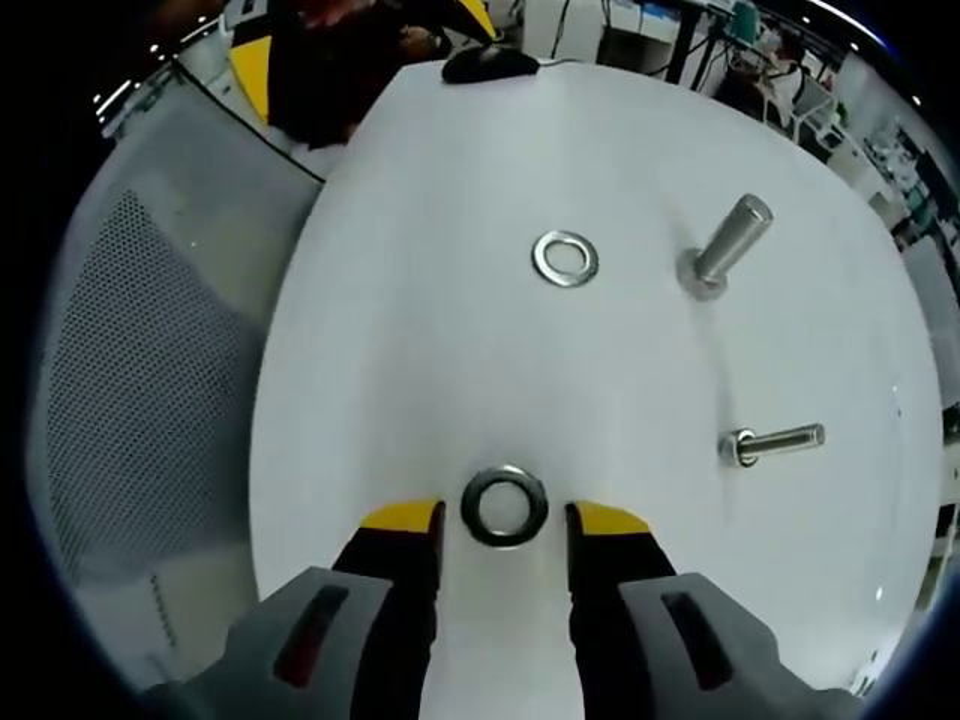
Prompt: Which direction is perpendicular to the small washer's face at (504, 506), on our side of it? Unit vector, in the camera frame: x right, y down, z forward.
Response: x=-0.07, y=-0.33, z=-0.94

